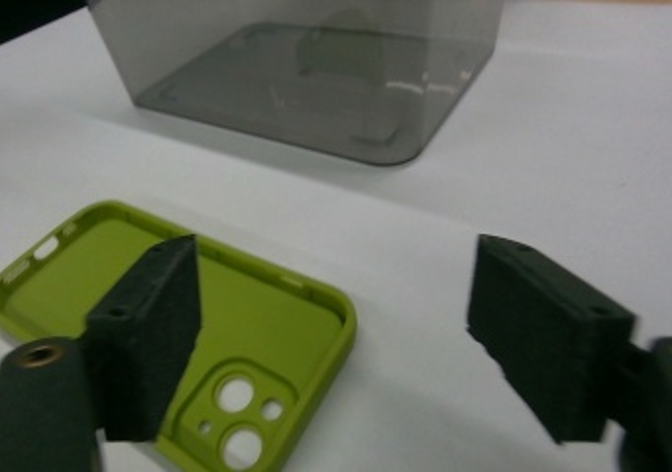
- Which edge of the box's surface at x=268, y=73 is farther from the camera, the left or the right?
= left
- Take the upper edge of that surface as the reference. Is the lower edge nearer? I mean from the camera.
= no
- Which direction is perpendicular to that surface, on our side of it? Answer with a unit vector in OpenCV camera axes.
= (-0.50, 0.66, -0.57)
